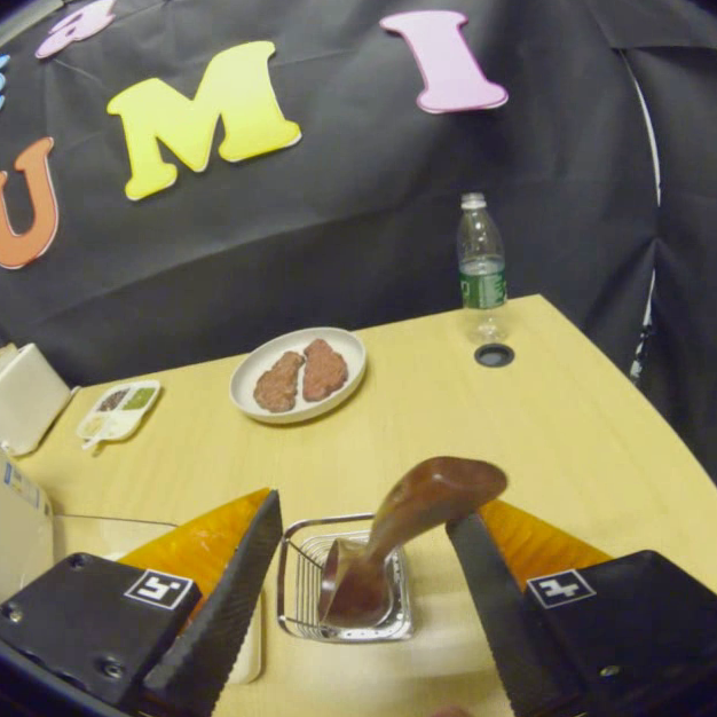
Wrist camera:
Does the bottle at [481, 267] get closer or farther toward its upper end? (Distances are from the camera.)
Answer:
Closer
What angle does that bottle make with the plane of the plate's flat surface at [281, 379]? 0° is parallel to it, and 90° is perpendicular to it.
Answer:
74 deg
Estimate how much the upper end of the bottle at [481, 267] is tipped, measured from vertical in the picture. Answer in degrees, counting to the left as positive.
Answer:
4
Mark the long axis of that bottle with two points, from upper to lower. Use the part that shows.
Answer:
[473, 192] and [484, 341]
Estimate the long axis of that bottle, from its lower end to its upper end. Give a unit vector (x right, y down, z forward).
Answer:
[-0.14, -0.91, -0.39]
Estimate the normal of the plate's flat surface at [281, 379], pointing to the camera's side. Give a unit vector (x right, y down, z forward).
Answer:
[-0.25, -0.76, -0.60]
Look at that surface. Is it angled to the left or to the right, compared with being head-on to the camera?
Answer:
To the left
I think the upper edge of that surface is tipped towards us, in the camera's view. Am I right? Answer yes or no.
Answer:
No
